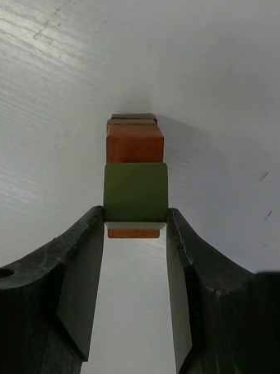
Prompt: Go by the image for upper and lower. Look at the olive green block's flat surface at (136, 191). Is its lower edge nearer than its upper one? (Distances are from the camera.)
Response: Yes

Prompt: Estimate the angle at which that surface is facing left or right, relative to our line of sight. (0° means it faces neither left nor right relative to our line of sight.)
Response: 1 degree right

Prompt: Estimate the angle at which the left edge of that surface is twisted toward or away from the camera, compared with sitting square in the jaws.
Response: 3 degrees toward

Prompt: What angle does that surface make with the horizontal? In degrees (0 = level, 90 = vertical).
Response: 35 degrees

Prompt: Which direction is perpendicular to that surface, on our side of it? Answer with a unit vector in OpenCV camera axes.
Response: x=0.02, y=-0.22, z=-0.98

